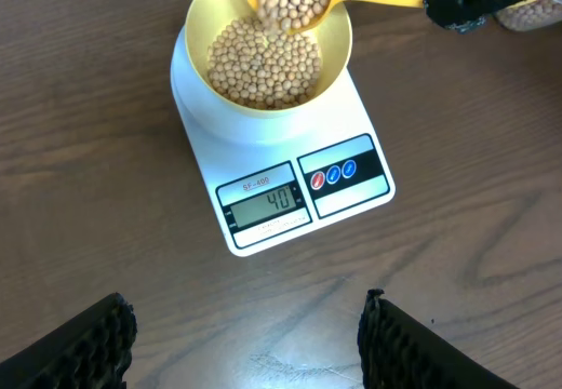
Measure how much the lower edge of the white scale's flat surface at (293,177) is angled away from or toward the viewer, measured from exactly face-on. 7 degrees toward the viewer.
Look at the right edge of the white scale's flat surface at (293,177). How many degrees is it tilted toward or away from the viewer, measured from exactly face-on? 10 degrees away from the viewer.
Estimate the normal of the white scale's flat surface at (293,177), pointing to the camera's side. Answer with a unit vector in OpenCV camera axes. [0.14, -0.07, -0.99]
